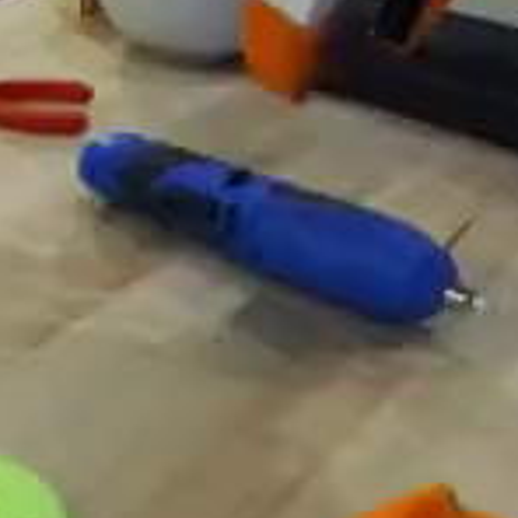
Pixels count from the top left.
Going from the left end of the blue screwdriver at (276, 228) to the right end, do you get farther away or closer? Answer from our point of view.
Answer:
closer
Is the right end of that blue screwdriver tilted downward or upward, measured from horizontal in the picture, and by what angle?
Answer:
downward by 22 degrees
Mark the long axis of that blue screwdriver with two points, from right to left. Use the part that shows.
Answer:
(472, 307) and (83, 149)
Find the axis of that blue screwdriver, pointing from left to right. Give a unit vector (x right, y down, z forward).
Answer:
(0.79, 0.34, -0.51)
